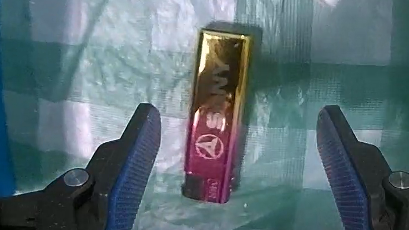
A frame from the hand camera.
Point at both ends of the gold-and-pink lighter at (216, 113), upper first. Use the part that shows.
(225, 23) and (208, 202)
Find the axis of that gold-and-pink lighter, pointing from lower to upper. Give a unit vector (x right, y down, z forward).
x=0.08, y=-0.94, z=-0.34
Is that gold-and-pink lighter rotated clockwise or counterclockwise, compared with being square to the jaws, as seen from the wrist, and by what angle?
CW by 6°
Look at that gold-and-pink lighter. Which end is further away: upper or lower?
lower
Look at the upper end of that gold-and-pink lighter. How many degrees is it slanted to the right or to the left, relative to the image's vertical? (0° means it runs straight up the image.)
right by 5°
